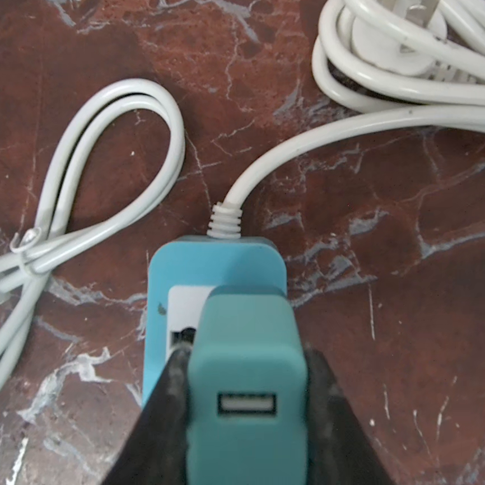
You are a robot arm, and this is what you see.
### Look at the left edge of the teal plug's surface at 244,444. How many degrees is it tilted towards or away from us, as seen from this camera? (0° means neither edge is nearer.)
1° towards us

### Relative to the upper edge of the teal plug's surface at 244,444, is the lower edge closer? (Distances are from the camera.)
No

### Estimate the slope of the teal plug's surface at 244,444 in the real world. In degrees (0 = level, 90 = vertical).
7°

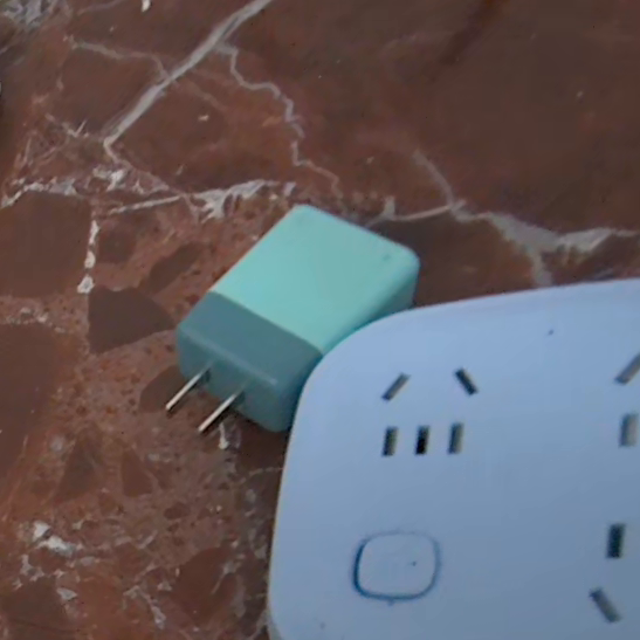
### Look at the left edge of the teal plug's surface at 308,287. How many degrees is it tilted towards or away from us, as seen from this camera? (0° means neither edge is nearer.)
1° away from us

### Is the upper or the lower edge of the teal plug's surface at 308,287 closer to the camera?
The lower edge

